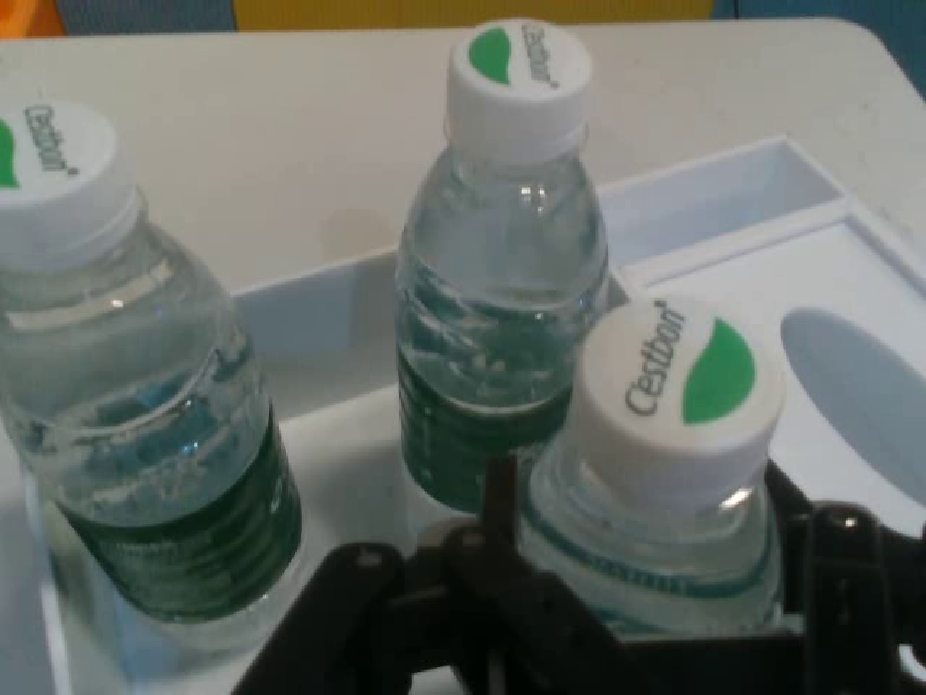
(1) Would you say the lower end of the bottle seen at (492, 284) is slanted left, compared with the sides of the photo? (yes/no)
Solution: Yes
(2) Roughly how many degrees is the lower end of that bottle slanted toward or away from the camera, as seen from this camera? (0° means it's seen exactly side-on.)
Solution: 41 deg away from the camera
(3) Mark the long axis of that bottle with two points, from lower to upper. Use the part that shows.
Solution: (446, 533) and (541, 22)
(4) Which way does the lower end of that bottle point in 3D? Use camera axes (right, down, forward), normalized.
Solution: x=-0.12, y=0.73, z=0.67
